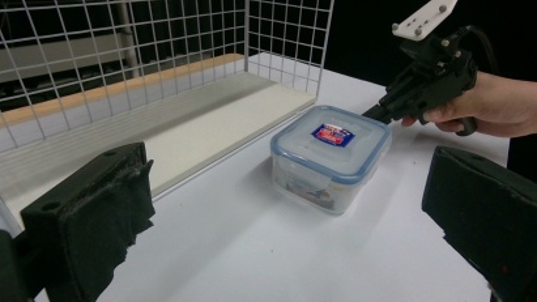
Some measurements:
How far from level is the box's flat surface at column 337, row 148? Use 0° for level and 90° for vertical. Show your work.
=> Normal (right, down, forward): [0.07, -0.81, -0.58]
Up: [0.10, -0.79, -0.61]
Result: 3°
